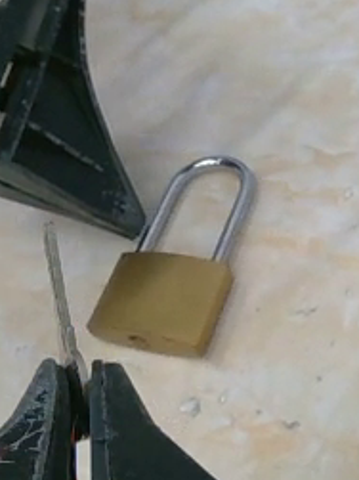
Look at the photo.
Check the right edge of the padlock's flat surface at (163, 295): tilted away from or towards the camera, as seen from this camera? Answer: towards the camera
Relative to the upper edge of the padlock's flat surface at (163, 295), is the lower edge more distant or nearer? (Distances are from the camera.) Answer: nearer
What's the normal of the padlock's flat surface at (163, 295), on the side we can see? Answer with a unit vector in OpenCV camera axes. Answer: [-0.27, -0.63, -0.73]
